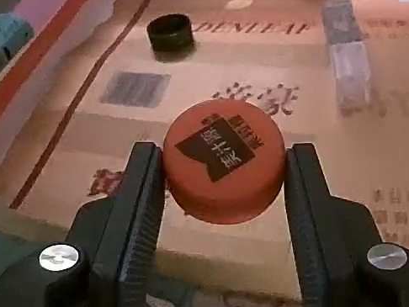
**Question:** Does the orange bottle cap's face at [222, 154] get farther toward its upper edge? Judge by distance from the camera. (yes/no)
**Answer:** Yes.

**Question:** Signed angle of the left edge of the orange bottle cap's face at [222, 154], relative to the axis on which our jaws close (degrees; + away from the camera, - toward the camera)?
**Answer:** 0

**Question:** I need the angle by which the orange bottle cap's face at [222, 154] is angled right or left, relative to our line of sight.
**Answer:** Left by 1 degree.

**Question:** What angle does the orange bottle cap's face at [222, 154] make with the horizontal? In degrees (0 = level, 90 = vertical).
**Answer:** 14 degrees.

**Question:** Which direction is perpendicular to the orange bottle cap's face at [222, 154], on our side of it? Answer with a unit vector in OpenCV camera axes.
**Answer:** (-0.04, -0.51, -0.86)

